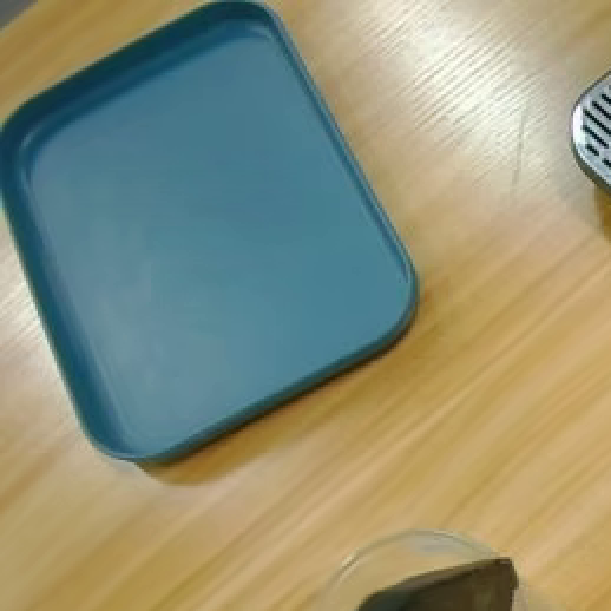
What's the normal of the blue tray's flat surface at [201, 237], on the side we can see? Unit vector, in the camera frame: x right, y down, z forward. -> x=-0.49, y=-0.50, z=-0.72
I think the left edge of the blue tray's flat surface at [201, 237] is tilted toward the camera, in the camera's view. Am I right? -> No
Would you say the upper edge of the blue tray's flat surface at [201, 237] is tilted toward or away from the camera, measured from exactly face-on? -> Away
